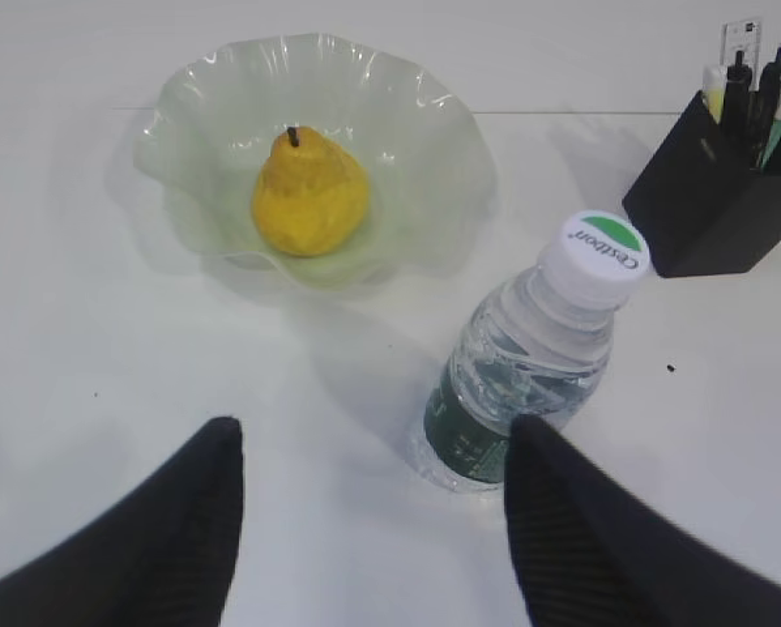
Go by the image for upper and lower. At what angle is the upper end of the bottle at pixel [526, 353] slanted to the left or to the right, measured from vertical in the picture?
right by 39 degrees
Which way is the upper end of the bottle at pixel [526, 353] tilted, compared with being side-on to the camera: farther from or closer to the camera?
closer
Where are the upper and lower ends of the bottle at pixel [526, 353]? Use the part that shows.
[631, 225] and [426, 477]
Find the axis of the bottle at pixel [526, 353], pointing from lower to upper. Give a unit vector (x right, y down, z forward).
x=0.32, y=-0.62, z=-0.71
